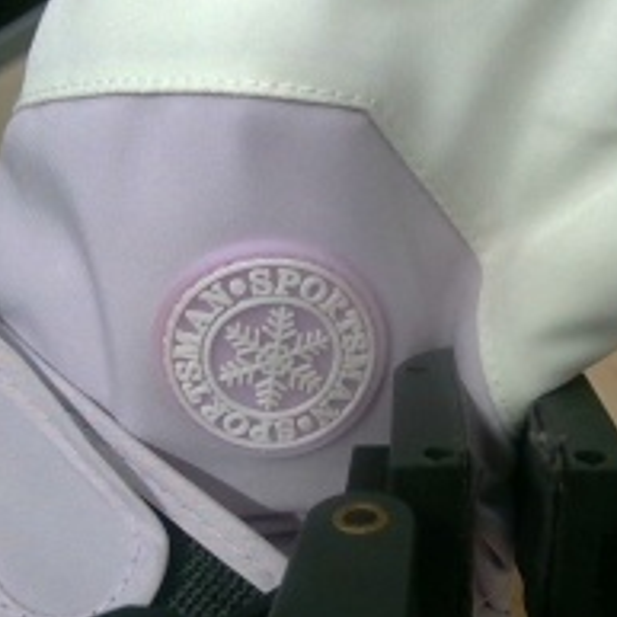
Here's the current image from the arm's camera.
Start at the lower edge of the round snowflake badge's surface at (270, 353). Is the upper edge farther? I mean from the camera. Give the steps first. Normal (right, down, forward): [0.05, 0.35, -0.94]
Result: No
